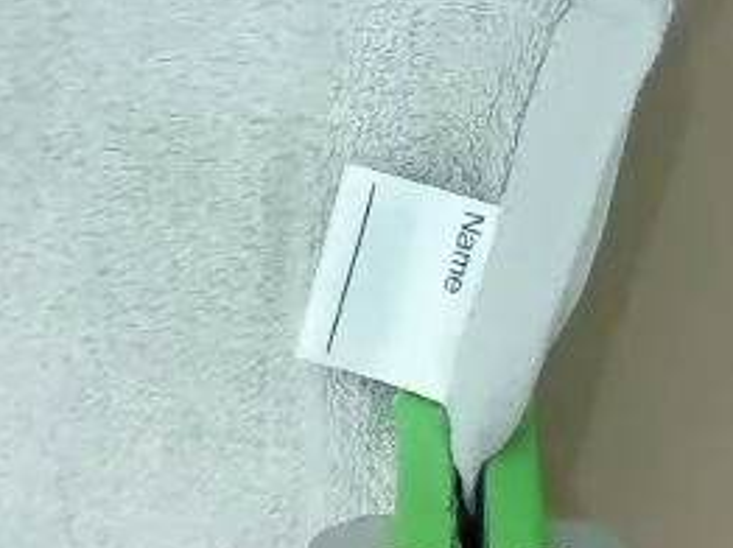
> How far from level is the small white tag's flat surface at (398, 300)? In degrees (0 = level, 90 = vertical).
32°.
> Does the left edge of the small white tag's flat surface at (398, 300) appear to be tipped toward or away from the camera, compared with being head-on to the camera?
Away.
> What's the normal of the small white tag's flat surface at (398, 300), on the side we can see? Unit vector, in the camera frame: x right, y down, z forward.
[-0.48, -0.15, -0.86]
